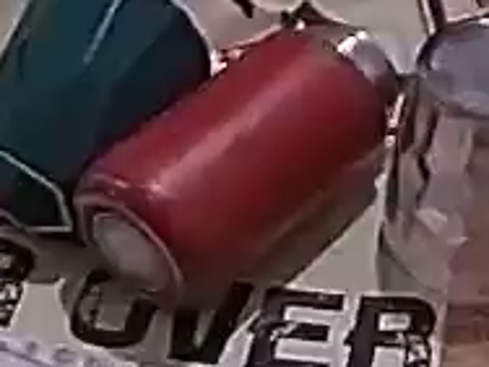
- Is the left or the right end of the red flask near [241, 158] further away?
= Right
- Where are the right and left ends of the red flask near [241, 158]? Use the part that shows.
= [374, 42] and [106, 271]
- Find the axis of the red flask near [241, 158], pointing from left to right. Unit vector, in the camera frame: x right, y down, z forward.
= x=0.64, y=-0.59, z=0.49
